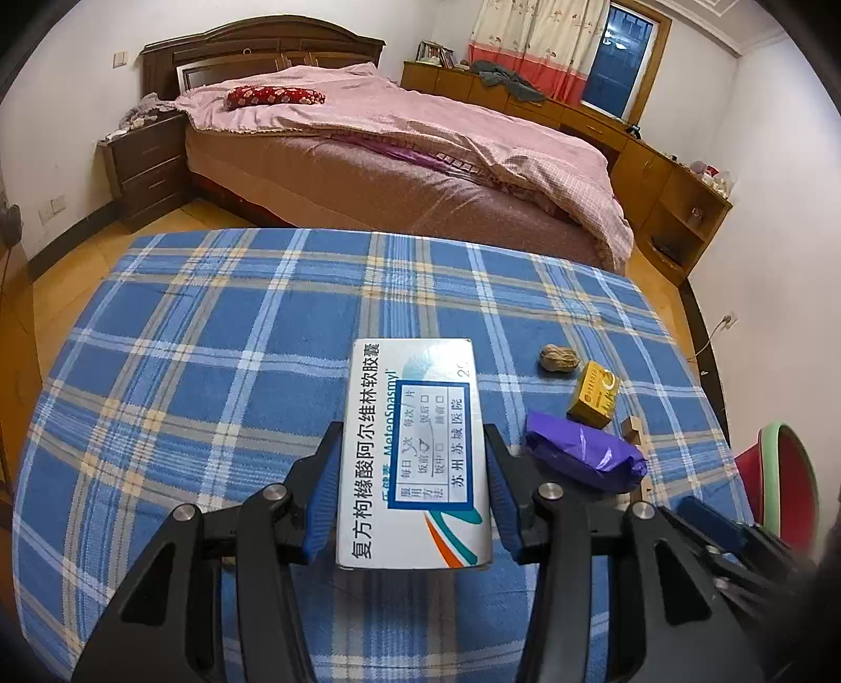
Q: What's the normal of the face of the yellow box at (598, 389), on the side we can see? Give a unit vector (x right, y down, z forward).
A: x=0.16, y=-0.66, z=-0.73
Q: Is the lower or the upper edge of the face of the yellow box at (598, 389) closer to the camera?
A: The lower edge
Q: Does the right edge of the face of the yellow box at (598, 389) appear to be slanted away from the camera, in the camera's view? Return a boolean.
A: True
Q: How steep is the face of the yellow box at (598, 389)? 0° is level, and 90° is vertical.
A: 2°
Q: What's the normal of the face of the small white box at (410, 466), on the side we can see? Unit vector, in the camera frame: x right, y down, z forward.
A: x=0.06, y=-0.60, z=-0.80
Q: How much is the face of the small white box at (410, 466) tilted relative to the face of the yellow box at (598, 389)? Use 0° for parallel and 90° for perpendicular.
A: 8°
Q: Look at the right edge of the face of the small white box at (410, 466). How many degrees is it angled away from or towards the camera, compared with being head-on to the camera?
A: 2° away from the camera
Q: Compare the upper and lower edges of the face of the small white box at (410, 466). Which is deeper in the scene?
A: The upper edge
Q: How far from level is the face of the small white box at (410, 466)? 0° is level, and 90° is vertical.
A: 9°
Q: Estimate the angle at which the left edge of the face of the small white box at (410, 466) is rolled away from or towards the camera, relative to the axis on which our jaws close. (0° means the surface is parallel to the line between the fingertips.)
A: 2° towards the camera
